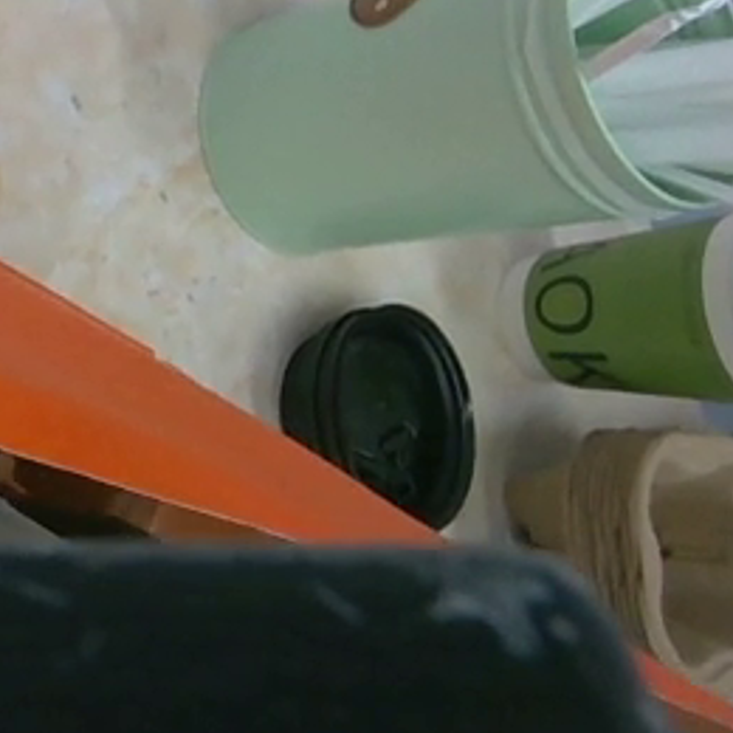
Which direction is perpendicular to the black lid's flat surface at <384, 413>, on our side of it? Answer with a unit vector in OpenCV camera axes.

[0.79, -0.01, -0.61]

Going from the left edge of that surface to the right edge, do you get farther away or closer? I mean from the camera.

Farther away.

